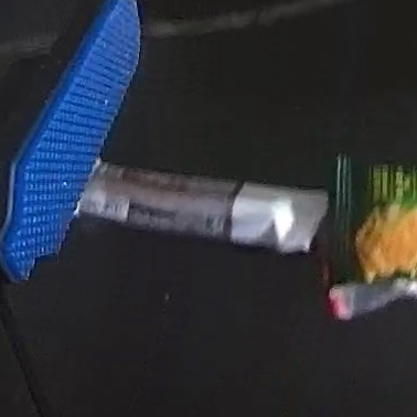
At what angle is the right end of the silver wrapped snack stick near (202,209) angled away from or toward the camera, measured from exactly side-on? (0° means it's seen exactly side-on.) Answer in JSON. {"direction": "toward", "degrees": 20}
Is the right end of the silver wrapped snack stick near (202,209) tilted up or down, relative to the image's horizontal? Down
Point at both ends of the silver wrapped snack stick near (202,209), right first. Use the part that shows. (325,224) and (81,184)
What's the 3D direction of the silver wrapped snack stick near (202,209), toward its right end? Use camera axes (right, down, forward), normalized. [0.94, 0.14, -0.32]
